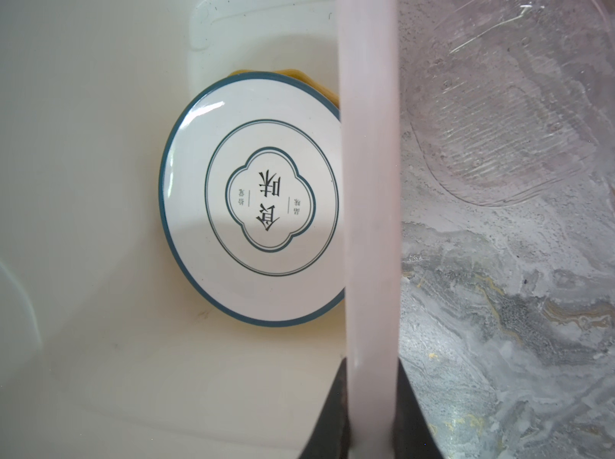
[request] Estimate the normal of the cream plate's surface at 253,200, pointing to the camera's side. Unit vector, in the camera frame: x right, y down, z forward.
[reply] (-0.43, 0.18, -0.89)
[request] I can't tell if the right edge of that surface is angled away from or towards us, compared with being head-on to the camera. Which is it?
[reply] towards
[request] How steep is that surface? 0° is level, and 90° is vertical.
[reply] 2 degrees
